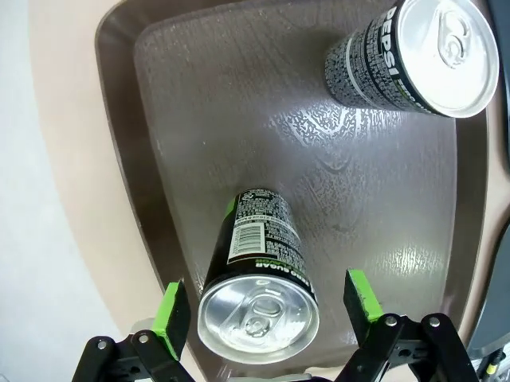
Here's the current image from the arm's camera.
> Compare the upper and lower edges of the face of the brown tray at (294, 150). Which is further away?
the lower edge
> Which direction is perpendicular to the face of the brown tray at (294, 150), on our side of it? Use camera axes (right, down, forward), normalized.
x=-0.01, y=0.30, z=-0.95
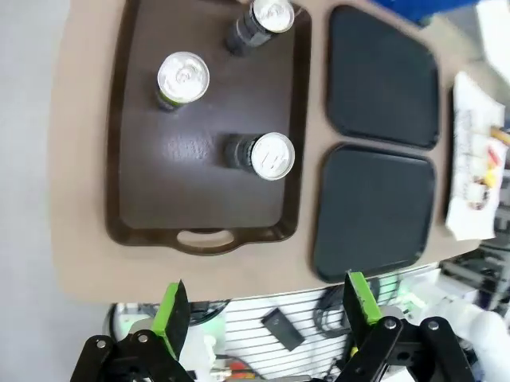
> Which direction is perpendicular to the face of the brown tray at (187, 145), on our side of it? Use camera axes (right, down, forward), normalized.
x=0.35, y=0.16, z=-0.92
